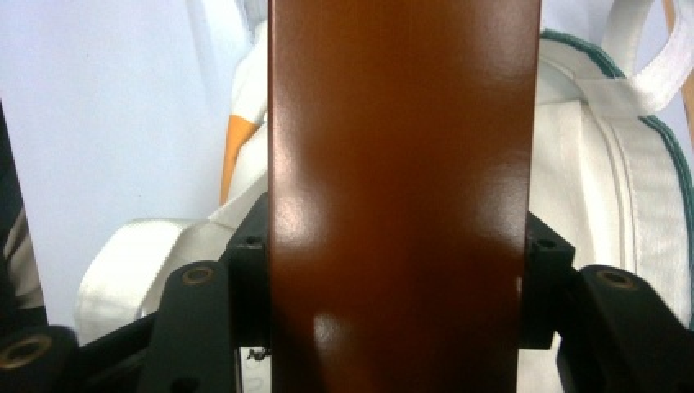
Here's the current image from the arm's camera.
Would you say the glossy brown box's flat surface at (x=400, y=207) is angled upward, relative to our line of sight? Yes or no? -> No.
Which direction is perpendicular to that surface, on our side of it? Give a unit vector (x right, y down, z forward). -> (-0.03, 0.11, -0.99)
